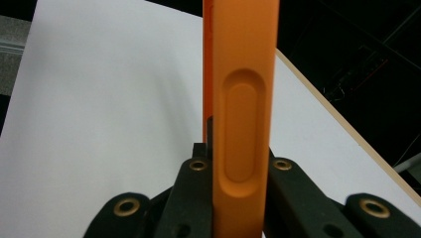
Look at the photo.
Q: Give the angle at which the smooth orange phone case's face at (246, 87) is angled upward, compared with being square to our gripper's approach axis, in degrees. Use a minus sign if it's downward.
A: 0
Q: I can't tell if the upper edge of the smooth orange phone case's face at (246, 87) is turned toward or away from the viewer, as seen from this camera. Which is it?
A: Toward
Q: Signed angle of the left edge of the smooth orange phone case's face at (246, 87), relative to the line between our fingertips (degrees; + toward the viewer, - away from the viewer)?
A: 2
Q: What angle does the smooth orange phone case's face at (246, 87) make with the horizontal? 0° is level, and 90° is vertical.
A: 66 degrees
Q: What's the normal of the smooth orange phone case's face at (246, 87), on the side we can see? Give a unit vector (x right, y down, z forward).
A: x=0.05, y=0.31, z=-0.95
